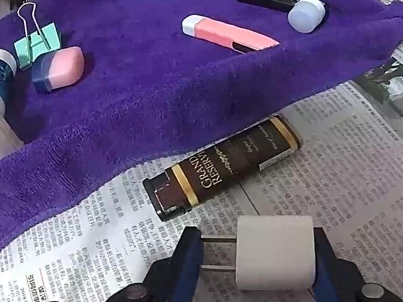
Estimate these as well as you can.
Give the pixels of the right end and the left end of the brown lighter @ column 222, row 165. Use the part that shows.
column 292, row 125 and column 152, row 206
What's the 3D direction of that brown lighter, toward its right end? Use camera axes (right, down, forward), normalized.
x=0.86, y=-0.48, z=0.18
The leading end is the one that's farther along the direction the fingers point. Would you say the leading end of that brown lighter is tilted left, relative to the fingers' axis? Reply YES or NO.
NO
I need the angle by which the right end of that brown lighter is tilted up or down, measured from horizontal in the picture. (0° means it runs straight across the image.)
30 degrees up
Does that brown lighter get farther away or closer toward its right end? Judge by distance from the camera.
farther away
